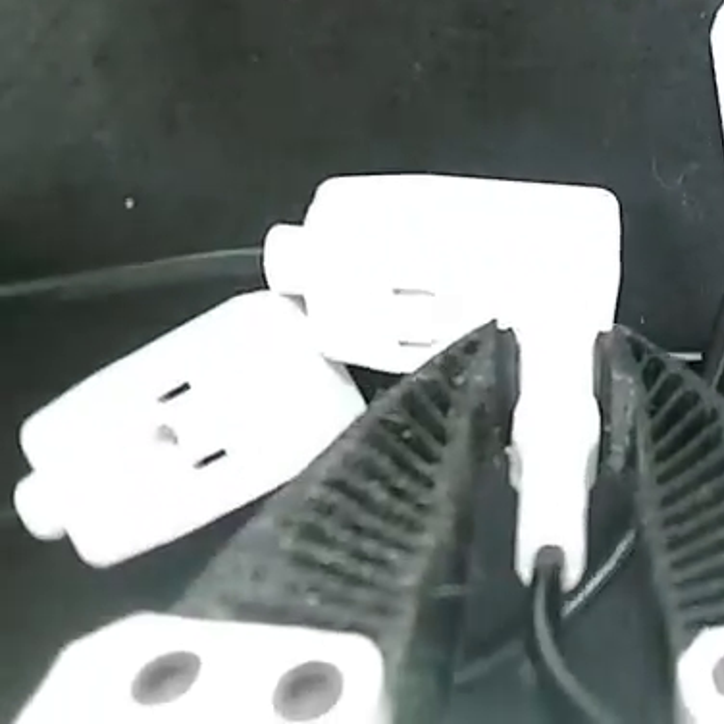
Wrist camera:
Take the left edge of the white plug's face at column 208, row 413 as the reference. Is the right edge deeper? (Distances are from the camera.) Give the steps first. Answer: Normal (right, down, forward): x=-0.27, y=0.12, z=-0.96
Result: No.
